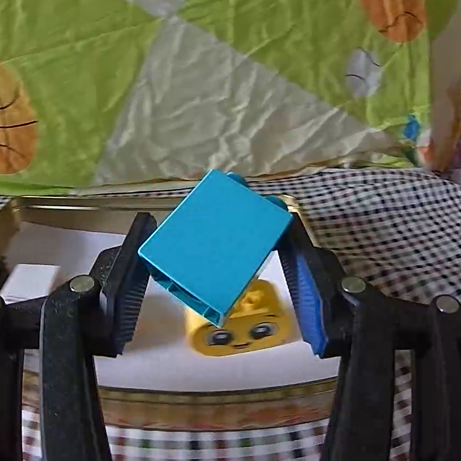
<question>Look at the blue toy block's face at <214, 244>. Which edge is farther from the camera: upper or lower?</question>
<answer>upper</answer>
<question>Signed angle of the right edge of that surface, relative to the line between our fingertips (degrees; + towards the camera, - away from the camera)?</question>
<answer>0</answer>
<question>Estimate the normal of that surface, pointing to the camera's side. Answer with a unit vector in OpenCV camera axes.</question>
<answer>(0.05, -0.38, -0.92)</answer>
